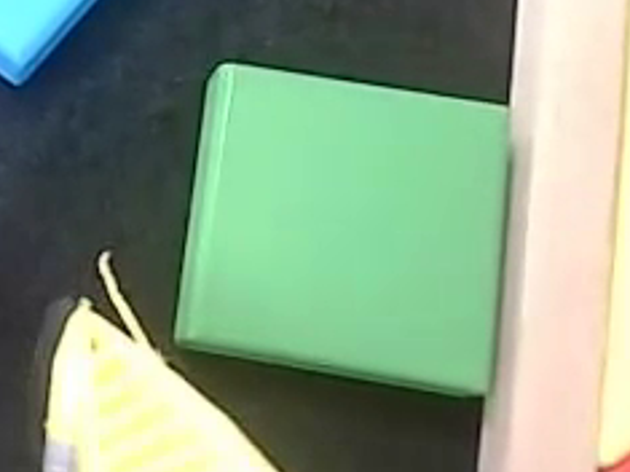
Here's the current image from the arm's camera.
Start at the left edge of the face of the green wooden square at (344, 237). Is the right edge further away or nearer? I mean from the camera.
Further away.

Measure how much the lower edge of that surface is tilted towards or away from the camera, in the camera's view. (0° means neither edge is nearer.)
9 deg towards the camera.

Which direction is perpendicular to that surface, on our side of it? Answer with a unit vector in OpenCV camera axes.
(0.27, -0.15, -0.95)

